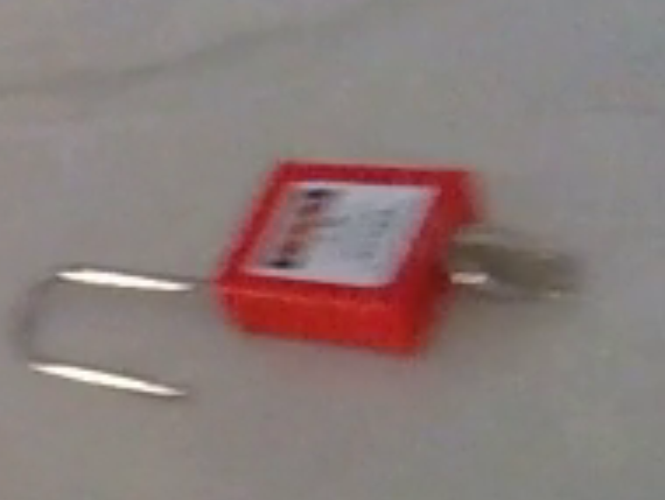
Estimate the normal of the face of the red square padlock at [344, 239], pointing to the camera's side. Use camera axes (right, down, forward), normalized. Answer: [-0.25, -0.57, -0.78]
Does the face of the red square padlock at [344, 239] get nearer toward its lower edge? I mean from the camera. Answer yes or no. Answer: yes
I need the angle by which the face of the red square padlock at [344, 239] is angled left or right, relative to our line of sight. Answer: 18° left
